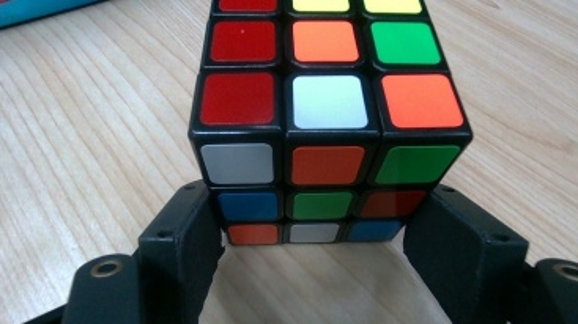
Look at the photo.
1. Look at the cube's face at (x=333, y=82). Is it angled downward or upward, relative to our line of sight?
up
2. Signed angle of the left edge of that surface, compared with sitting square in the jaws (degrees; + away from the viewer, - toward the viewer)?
0
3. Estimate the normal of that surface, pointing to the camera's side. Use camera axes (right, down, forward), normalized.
x=0.04, y=-0.51, z=-0.86
